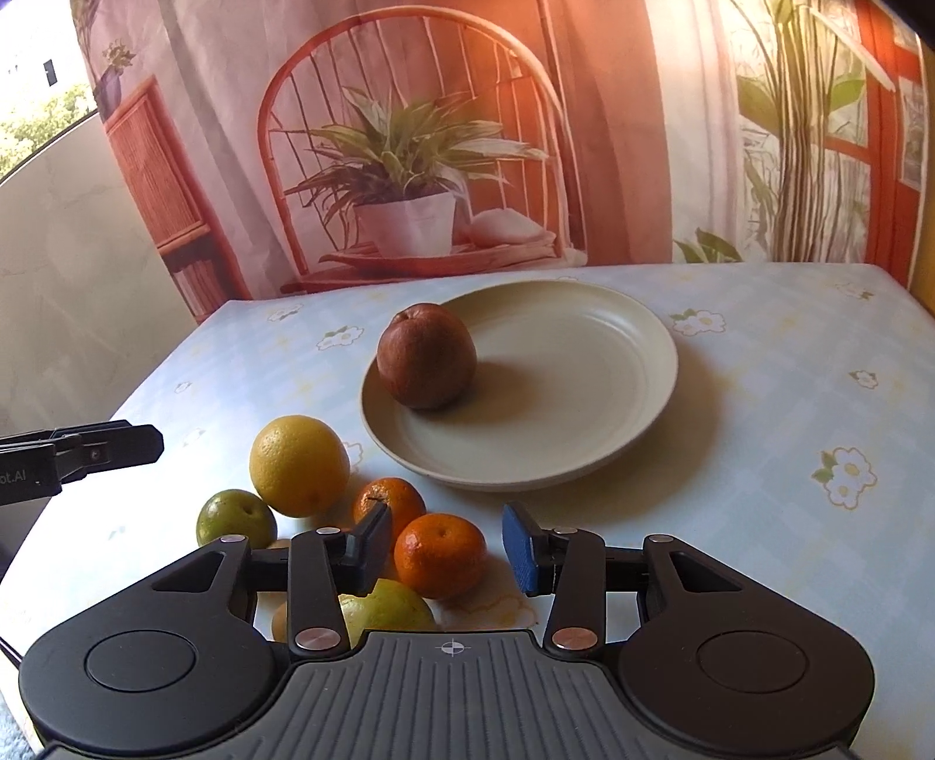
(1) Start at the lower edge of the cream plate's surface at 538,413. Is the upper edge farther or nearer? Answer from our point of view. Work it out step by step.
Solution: Normal (right, down, forward): (-0.24, -0.76, -0.60)
Result: Farther
